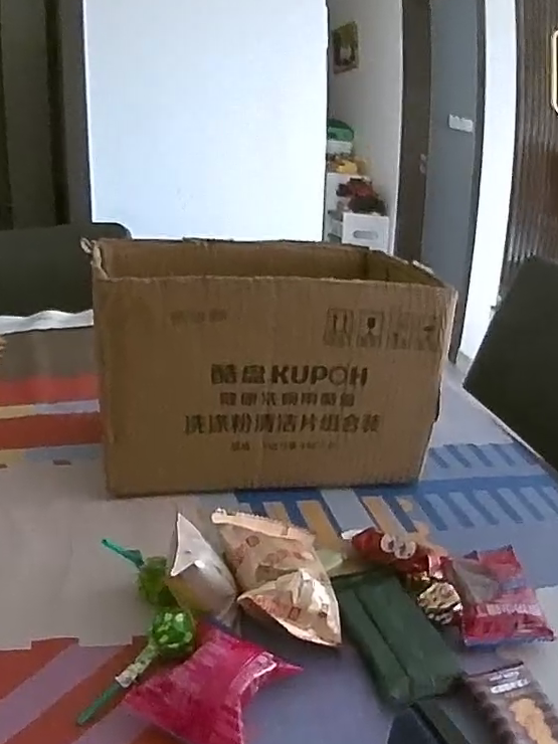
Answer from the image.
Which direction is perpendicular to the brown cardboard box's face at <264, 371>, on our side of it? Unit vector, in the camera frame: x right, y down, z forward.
x=0.24, y=0.38, z=-0.89
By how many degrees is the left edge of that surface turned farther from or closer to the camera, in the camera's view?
14 degrees closer
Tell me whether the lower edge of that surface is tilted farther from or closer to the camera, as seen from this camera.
Farther
